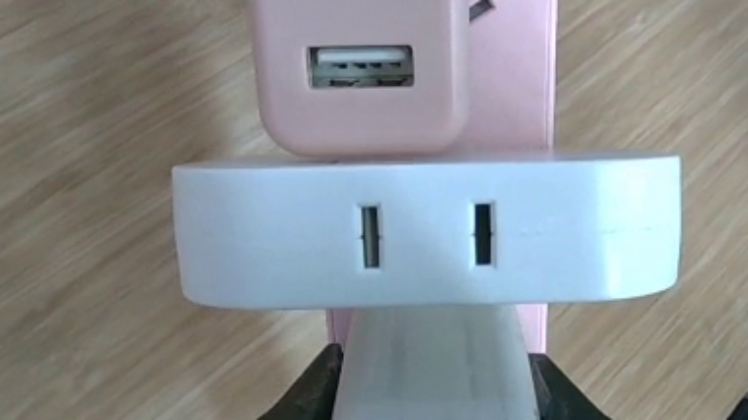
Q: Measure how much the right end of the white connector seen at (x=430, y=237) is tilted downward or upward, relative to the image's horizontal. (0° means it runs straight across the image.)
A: 0 deg
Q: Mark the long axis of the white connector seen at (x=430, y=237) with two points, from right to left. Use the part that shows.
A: (x=680, y=237) and (x=175, y=238)
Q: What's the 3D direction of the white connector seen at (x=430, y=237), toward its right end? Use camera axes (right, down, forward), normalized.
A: (1.00, -0.01, -0.09)
